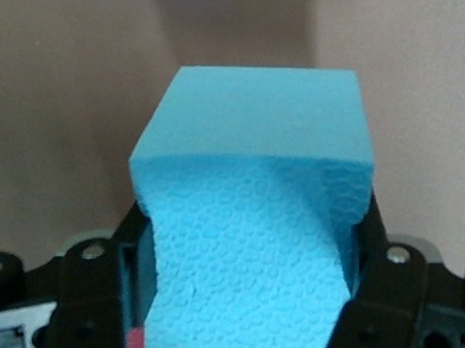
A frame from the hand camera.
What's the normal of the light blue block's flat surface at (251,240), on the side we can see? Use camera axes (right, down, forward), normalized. x=-0.13, y=0.44, z=-0.89
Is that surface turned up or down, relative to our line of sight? Down
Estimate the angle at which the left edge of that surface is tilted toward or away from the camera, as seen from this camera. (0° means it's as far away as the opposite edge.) Away from the camera by 7°
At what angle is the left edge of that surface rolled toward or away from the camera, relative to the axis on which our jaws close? Away from the camera by 2°
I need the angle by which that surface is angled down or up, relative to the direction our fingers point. Down by 5°
